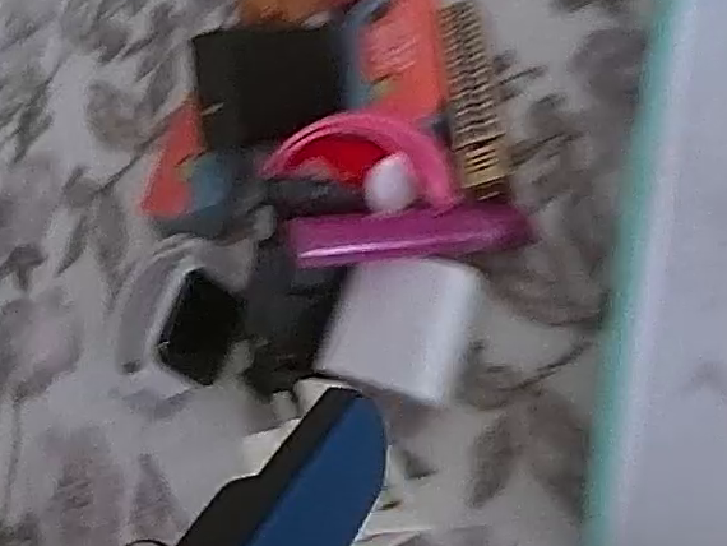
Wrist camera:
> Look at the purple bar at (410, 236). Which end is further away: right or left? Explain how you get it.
Ends: left (288, 244); right (532, 226)
Axis, right to left (right, down, forward): x=-0.96, y=0.09, z=-0.28
Result: the right end
